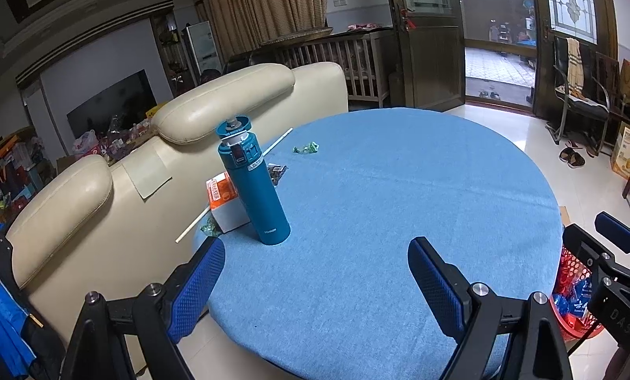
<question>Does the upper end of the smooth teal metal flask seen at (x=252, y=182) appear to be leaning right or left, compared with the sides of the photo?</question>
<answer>Left</answer>
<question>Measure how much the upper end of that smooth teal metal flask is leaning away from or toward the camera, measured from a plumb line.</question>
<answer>0°</answer>
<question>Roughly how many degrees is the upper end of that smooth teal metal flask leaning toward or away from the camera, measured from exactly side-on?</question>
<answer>Toward by 33°</answer>
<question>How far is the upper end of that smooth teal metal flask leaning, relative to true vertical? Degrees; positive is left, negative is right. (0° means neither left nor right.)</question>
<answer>0</answer>
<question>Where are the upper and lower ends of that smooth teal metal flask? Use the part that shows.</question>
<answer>(x=229, y=119) and (x=278, y=243)</answer>
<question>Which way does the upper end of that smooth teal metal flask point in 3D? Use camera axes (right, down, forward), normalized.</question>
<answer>[-0.19, -0.78, -0.59]</answer>
